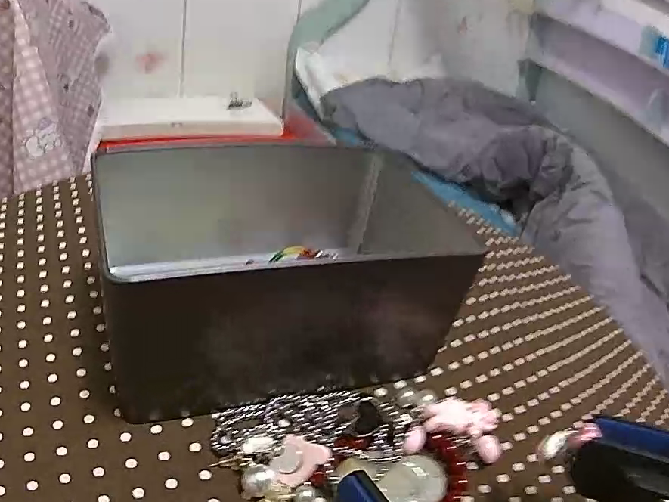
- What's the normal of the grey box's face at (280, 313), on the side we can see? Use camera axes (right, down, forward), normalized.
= x=0.40, y=0.56, z=-0.72
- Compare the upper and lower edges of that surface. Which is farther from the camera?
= lower
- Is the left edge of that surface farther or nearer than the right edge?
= nearer
